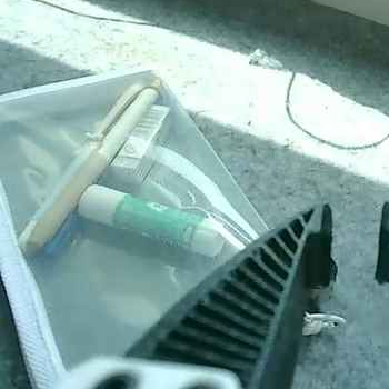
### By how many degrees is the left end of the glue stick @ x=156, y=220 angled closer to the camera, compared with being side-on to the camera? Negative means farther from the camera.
-17

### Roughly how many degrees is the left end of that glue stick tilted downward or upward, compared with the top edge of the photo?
16° up

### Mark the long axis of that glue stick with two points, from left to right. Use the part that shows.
x=80, y=199 and x=225, y=240

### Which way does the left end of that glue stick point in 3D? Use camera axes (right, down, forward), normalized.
x=-0.92, y=-0.30, z=0.24

